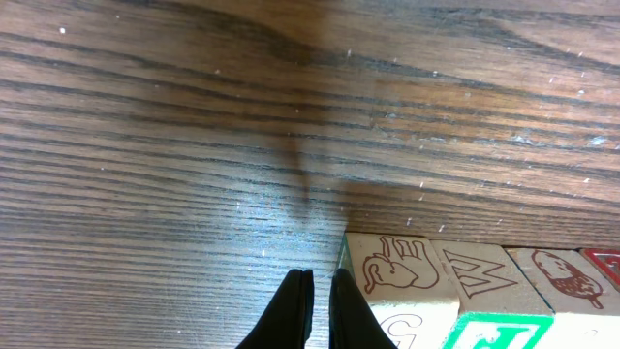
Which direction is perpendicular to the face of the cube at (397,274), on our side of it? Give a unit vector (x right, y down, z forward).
(0.12, -0.86, -0.49)
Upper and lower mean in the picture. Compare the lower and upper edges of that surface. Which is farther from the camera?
upper
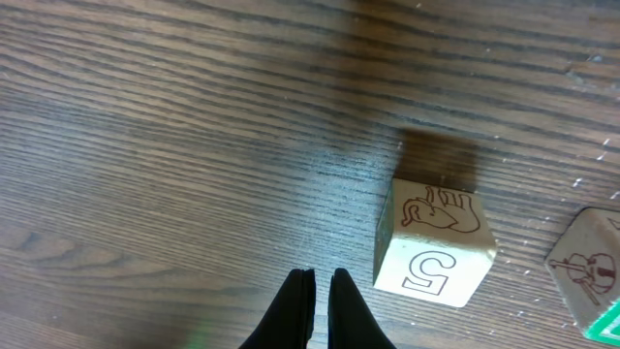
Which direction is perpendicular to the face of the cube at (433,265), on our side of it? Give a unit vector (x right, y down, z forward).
(-0.22, 0.51, -0.83)
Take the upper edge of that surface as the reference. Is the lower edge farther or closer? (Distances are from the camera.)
farther
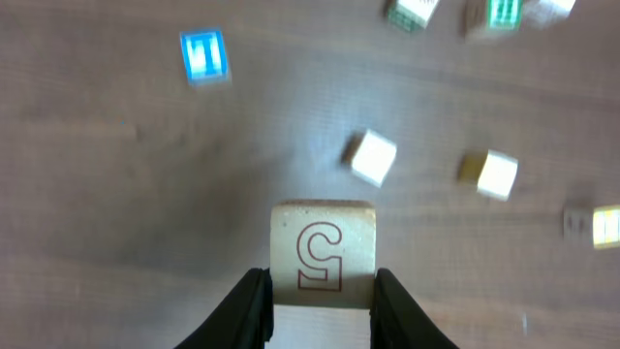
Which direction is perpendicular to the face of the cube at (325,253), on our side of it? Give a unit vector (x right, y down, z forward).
(-0.07, -0.02, -1.00)
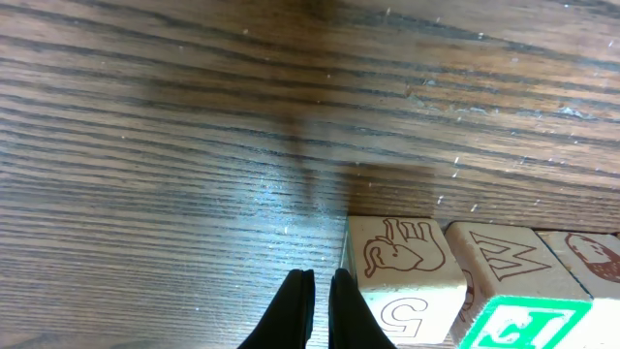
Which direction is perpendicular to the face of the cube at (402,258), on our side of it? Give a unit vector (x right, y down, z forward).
(0.03, -0.84, -0.54)
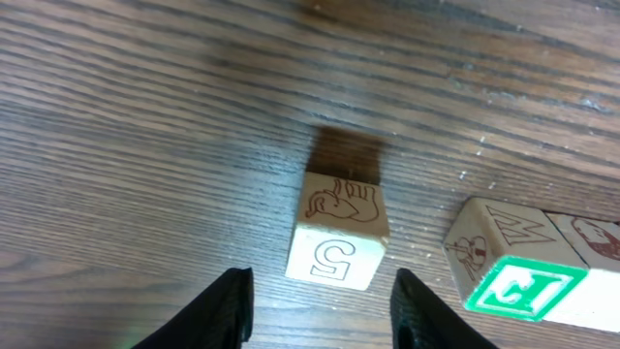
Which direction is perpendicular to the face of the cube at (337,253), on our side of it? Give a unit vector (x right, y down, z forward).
(-0.08, 0.54, -0.84)
